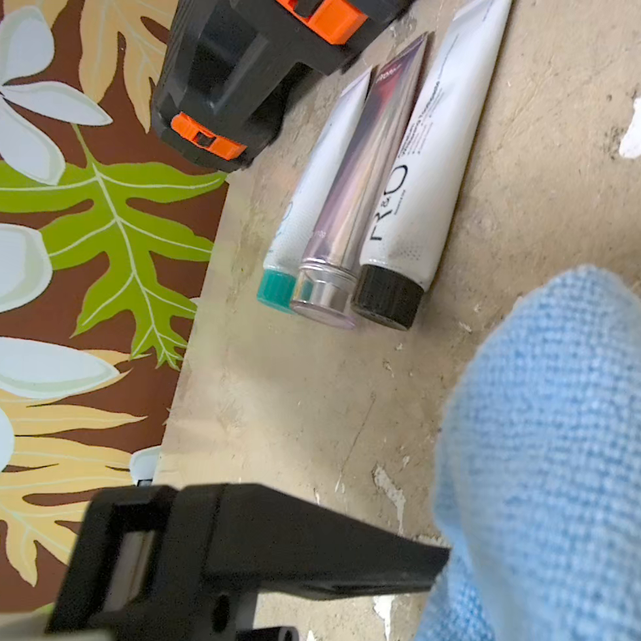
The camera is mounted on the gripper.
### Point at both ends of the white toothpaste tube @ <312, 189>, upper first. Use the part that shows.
<366, 67> and <262, 303>

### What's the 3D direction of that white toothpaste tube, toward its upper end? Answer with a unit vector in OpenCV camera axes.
[0.39, -0.91, 0.15]

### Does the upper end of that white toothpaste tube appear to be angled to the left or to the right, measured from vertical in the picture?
To the right.

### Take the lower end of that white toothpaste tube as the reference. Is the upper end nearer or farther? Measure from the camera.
Farther.

